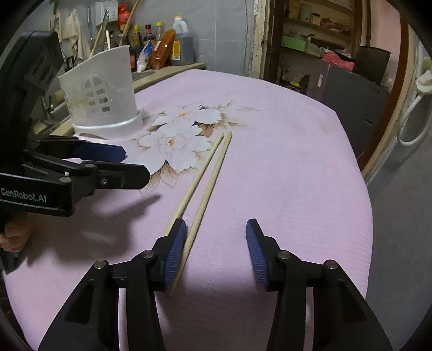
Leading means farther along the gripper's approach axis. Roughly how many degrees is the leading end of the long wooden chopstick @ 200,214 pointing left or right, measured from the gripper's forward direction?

18° right.

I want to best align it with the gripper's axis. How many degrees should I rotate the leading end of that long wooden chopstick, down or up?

Turn it 33° down.

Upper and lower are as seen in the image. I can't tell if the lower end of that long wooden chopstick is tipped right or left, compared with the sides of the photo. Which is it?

Left.

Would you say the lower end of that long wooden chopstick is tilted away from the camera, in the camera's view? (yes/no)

No.

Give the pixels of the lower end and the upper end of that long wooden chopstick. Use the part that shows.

169,296 and 231,131

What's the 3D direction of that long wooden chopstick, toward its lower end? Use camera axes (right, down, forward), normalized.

x=-0.25, y=0.69, z=-0.68

